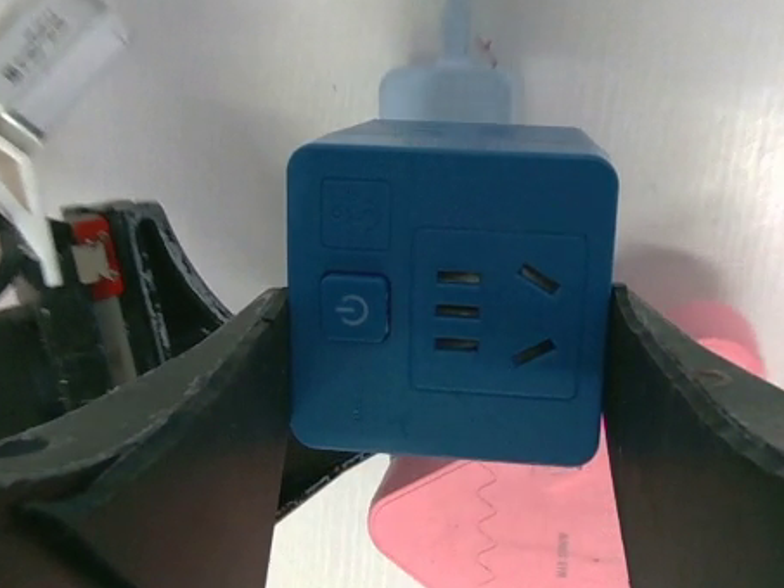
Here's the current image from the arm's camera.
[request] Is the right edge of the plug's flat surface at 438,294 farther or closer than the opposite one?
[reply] Closer.
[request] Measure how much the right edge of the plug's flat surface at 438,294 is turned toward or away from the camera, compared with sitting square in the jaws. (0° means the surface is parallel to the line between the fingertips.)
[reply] 7° toward.
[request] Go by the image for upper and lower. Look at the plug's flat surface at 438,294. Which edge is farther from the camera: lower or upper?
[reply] Lower.
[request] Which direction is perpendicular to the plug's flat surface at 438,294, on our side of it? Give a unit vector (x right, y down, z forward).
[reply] (-0.19, 0.32, -0.93)
